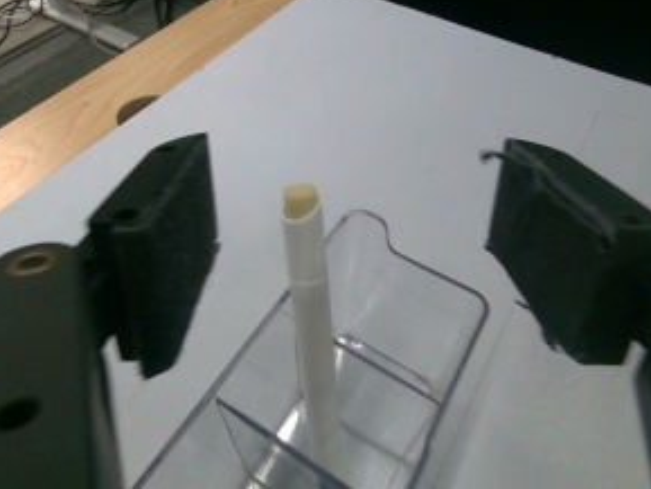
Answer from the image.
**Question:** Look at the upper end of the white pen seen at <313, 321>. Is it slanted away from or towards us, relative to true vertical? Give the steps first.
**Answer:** Ends: upper <299, 184>; lower <329, 473>
Axis, lower to upper (right, down, forward): [-0.07, -0.84, -0.54]
Up: [0.03, -0.60, -0.80]
Result: Away.

